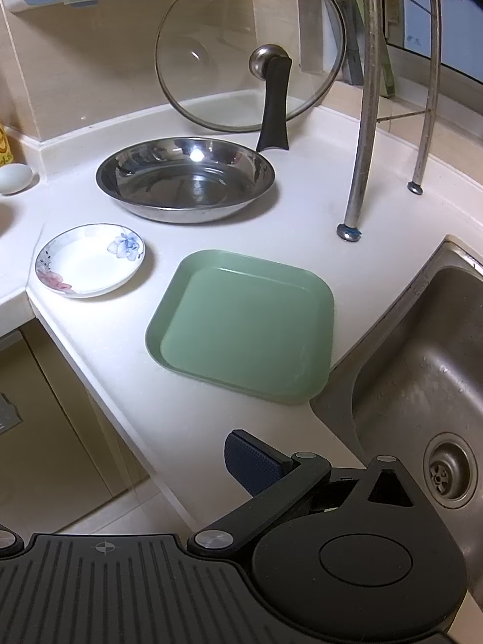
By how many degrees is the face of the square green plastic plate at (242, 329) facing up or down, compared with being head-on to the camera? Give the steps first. Normal (right, down, forward): x=0.12, y=-0.67, z=-0.74
Result: Up by 41 degrees.
